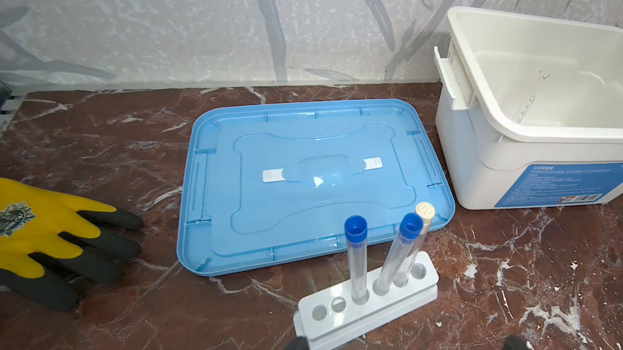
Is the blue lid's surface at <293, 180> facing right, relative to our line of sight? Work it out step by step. Normal (right, down, forward): x=-0.08, y=-0.61, z=-0.79
Result: No.
